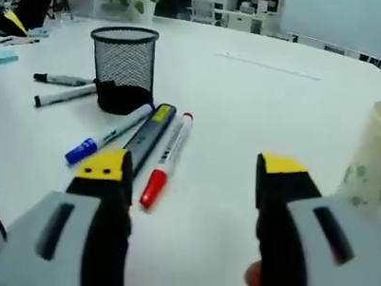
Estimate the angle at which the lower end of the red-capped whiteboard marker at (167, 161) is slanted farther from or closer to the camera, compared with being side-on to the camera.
44 deg closer

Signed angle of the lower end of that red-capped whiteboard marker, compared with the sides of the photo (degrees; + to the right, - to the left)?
-26

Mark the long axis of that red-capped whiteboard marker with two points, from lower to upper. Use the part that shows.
(144, 207) and (190, 113)

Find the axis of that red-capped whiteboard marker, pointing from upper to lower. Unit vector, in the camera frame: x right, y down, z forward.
x=-0.23, y=0.62, z=-0.75

